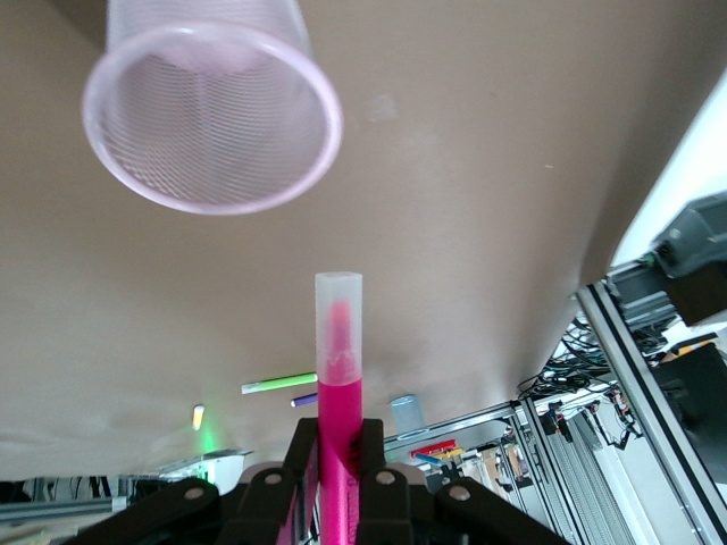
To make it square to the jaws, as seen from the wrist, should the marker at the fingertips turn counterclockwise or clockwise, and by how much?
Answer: turn it CCW by 2 deg
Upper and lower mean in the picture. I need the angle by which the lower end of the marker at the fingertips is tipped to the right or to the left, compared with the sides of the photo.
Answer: left by 1 deg
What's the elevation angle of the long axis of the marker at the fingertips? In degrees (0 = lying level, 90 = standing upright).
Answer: 57 deg
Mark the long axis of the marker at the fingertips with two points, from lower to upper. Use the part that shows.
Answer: (336, 544) and (341, 272)
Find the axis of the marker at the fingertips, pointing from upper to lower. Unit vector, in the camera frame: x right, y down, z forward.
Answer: (-0.02, 1.00, 0.02)
